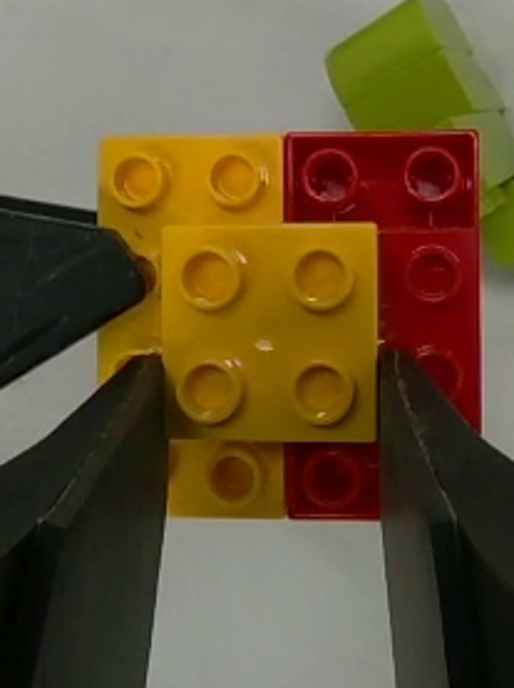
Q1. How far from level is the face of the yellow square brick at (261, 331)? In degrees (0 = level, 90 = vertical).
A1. 31°.

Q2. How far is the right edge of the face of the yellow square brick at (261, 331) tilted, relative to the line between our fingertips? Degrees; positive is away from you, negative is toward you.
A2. -1

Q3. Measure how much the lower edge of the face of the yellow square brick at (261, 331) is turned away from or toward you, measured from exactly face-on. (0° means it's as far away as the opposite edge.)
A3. 4° away from me.

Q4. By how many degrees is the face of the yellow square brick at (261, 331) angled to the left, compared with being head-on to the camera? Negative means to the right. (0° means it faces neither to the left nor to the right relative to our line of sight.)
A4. 5

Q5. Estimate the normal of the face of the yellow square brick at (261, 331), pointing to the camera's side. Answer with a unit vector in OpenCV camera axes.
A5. [-0.08, 0.07, -0.99]

